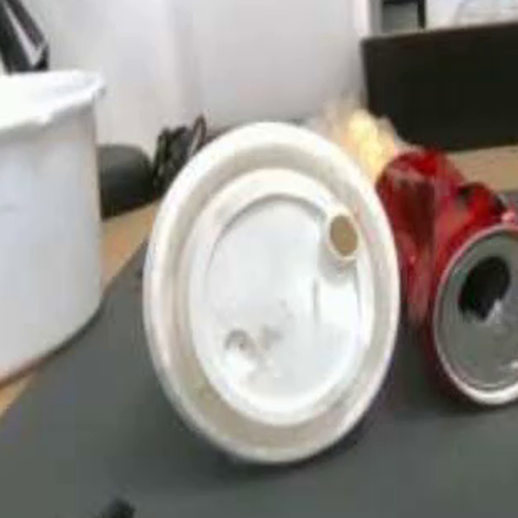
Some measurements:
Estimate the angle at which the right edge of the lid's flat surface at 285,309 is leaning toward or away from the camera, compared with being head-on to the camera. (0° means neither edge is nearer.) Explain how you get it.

Normal (right, down, forward): [0.09, -0.05, -0.99]
Result: Away from the camera by 7°.

